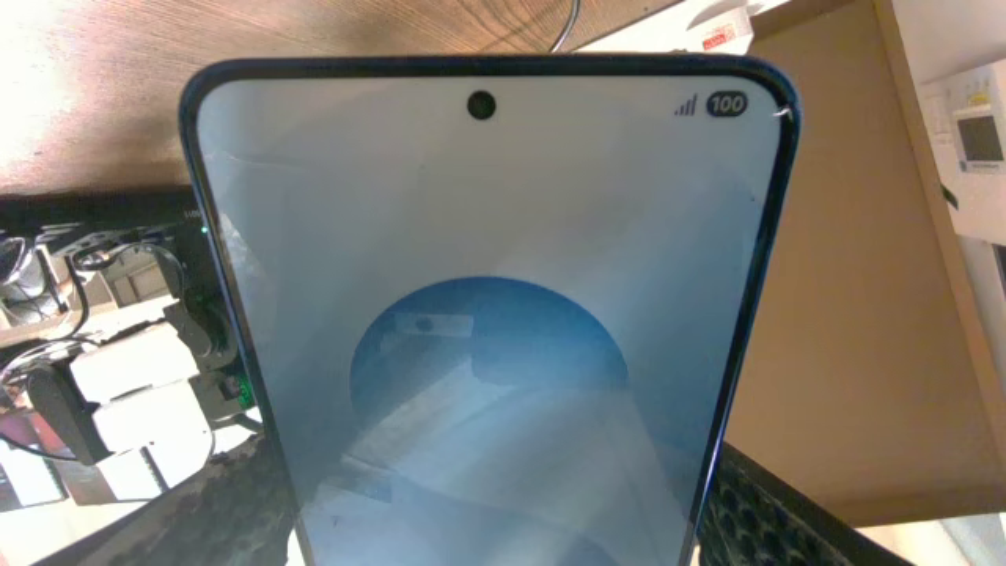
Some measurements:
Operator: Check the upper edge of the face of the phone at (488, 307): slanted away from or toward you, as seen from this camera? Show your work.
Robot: Normal (right, down, forward): x=-0.03, y=0.40, z=-0.92
Result: toward
